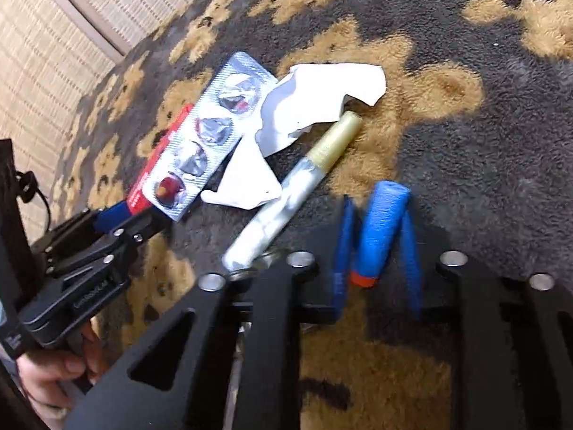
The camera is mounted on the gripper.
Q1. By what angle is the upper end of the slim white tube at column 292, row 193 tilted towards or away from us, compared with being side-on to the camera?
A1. Towards by 7°

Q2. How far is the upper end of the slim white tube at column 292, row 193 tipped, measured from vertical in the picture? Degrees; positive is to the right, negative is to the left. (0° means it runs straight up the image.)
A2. 40

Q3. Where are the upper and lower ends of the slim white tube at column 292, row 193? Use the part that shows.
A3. column 358, row 115 and column 228, row 271

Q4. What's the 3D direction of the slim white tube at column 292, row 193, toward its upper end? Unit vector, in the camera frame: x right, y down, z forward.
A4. [0.63, -0.75, -0.18]

